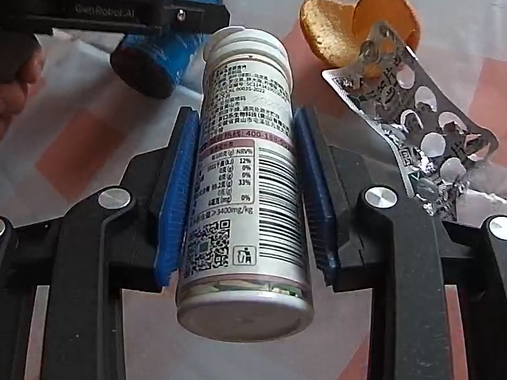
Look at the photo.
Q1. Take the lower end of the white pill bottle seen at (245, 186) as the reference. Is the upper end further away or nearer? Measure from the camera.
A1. Further away.

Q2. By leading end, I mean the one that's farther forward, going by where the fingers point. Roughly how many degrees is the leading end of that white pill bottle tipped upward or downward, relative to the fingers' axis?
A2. Up by 16°.

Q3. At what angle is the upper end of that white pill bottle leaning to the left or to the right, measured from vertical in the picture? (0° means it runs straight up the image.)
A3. Right by 3°.

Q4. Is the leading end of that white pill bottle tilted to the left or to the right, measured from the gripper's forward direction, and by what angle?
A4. Right by 3°.

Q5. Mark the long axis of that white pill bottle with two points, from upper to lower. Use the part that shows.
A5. (253, 27) and (237, 341)

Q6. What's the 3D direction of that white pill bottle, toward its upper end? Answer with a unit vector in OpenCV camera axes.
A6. [0.02, -0.81, 0.58]

